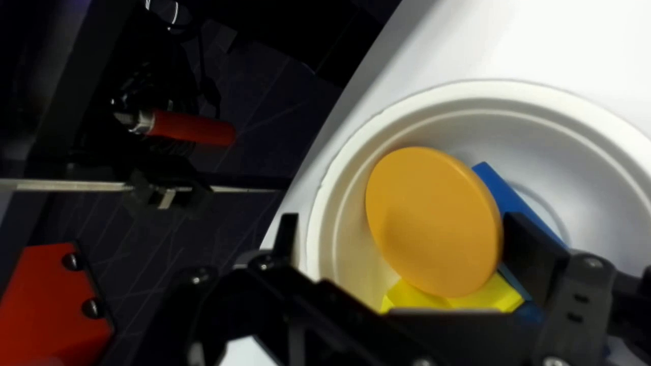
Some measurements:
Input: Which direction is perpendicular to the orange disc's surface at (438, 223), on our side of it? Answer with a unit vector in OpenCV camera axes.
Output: x=-0.75, y=0.20, z=-0.63
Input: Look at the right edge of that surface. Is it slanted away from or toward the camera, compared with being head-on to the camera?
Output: toward the camera
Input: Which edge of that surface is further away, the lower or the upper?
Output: the lower edge
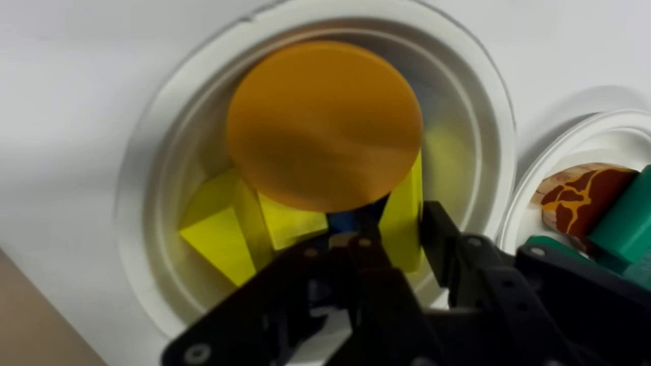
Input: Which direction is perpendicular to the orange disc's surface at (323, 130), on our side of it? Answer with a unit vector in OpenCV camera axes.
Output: x=0.18, y=0.44, z=-0.88
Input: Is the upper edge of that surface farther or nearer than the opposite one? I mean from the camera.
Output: nearer
